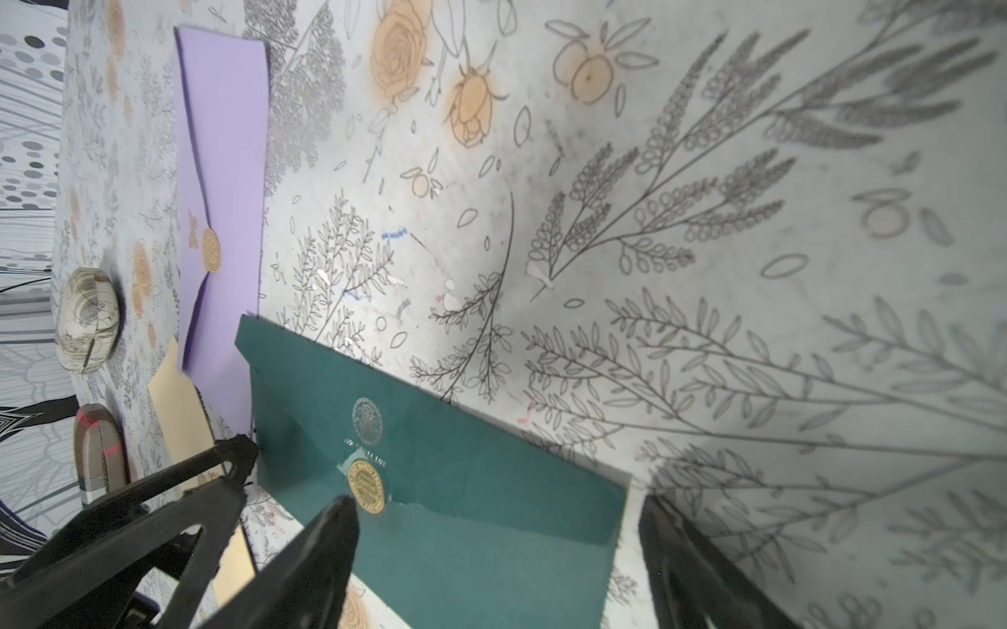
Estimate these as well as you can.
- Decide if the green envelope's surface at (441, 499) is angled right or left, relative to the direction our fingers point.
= Left.
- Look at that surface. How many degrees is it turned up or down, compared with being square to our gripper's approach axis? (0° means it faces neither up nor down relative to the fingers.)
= 17 deg up.
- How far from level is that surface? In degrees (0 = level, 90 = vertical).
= 0 deg.
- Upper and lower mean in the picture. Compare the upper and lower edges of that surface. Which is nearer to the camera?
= The upper edge.
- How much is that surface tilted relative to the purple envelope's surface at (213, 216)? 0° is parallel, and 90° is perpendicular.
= 0 deg.
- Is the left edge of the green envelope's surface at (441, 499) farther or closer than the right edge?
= Farther.
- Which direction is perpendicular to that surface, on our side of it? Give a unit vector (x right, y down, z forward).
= x=-0.52, y=0.14, z=-0.84
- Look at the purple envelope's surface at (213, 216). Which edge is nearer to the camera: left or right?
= The right edge.
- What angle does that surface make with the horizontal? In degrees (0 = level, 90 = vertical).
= 0 deg.
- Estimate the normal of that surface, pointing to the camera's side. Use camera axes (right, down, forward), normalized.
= x=-0.51, y=0.14, z=-0.85
